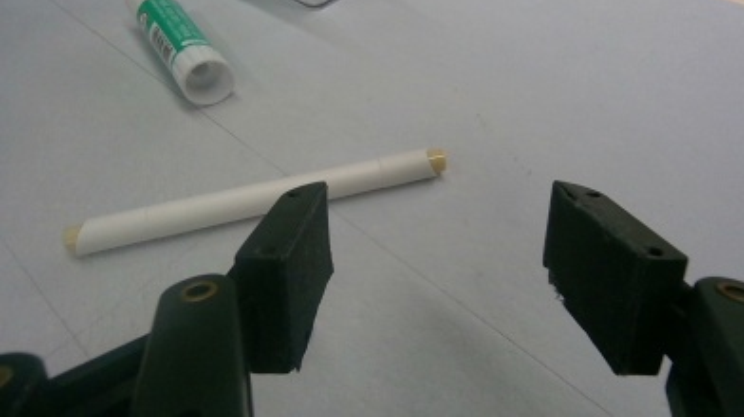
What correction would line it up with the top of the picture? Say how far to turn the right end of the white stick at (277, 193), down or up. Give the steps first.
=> Ends: right (445, 157); left (64, 240)
Result: turn it down by 12 degrees
